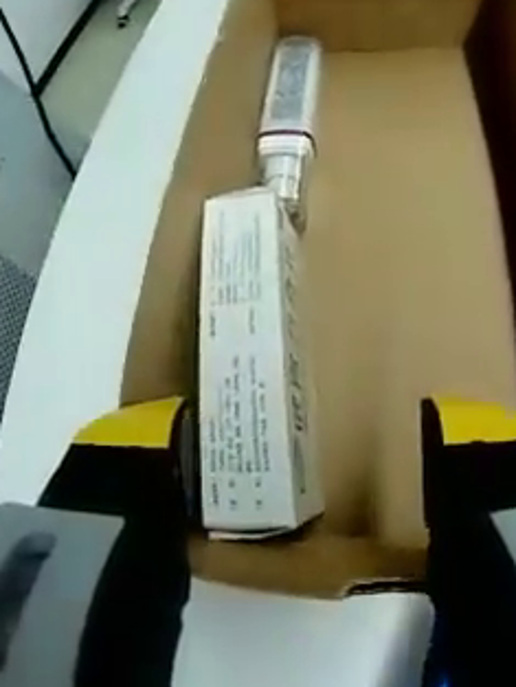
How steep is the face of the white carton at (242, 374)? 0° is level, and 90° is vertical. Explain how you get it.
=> Normal (right, down, forward): x=-0.17, y=-0.28, z=-0.94
Up: x=-0.26, y=-0.29, z=-0.92
Result: 5°.
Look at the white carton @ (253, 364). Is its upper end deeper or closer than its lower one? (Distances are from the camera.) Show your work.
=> Ends: upper (244, 189); lower (269, 536)
Axis, lower to upper (right, down, forward): x=-0.06, y=-0.96, z=0.26
Result: Deeper.
